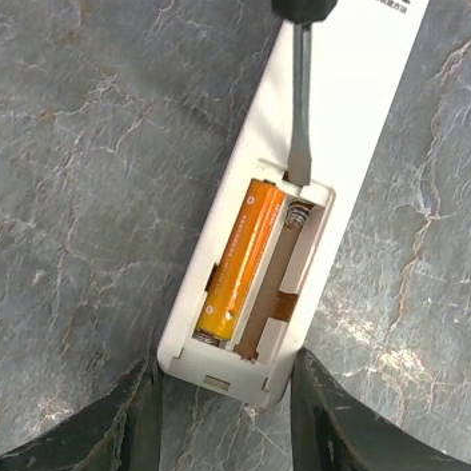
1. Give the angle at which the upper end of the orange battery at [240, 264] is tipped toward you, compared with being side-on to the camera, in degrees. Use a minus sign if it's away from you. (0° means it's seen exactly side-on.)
-3
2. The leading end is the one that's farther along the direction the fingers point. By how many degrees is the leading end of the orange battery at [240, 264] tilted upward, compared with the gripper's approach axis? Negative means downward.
41
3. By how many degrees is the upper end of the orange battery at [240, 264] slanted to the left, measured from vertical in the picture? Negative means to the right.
-22
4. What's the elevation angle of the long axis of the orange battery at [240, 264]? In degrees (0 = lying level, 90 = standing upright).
3 deg
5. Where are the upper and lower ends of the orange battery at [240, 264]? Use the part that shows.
[272, 184] and [209, 342]
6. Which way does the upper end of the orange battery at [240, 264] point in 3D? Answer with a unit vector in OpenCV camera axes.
(0.37, -0.92, 0.11)
